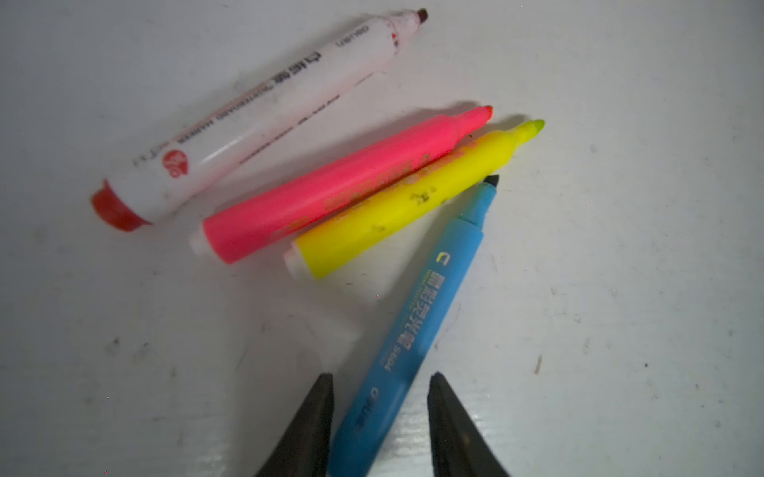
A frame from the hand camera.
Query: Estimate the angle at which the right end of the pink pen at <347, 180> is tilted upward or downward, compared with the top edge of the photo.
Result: upward by 25 deg
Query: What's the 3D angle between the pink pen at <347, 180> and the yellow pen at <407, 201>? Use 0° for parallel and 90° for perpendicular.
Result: 2 deg
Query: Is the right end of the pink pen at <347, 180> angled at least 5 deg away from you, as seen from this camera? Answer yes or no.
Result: yes
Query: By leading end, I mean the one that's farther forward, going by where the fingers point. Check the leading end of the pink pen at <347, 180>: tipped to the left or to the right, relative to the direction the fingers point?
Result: to the right
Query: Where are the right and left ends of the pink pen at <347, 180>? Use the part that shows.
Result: <493, 111> and <194, 252>
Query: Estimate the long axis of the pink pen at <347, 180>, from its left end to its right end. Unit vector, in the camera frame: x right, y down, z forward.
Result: [0.85, -0.45, 0.26]
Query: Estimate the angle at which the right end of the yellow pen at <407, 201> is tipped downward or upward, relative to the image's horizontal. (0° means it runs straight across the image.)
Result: upward by 31 deg
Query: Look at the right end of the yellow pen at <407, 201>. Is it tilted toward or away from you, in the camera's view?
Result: away from me
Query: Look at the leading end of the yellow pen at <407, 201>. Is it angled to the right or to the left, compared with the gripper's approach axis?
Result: to the right
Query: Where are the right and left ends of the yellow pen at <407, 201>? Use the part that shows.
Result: <543, 120> and <289, 270>
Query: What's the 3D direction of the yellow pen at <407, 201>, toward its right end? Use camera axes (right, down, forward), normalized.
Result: [0.84, -0.48, 0.26]
